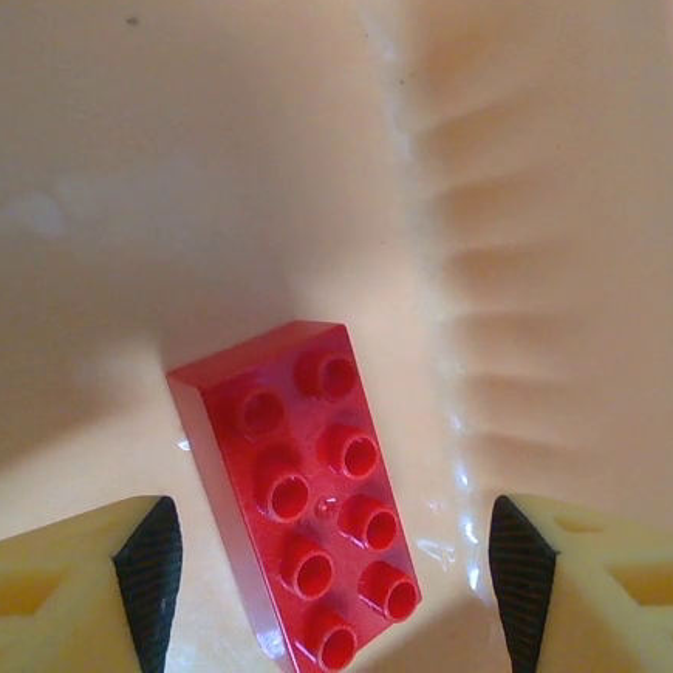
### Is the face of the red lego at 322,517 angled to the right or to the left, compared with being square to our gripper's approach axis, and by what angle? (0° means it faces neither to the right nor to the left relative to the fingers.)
32 deg right

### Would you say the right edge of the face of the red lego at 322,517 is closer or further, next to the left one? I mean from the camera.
further

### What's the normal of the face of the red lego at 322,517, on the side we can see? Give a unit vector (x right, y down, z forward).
(0.51, 0.06, -0.86)

